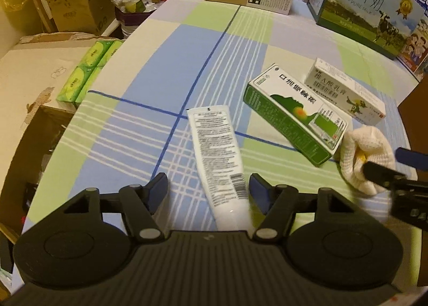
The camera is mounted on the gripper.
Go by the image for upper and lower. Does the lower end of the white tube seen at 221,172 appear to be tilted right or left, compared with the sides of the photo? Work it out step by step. Ends: lower 236,239; upper 206,104
Result: right
